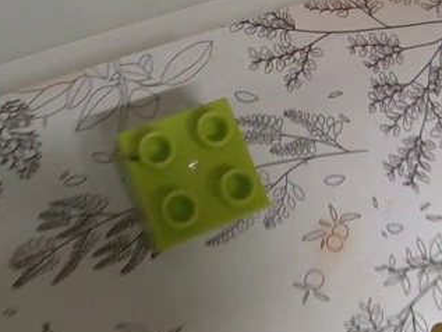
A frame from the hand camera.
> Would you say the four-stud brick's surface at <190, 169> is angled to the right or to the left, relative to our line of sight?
Right
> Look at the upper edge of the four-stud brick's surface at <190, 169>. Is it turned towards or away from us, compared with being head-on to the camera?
Away
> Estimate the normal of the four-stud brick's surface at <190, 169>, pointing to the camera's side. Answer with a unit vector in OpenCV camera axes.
[0.22, -0.17, -0.96]
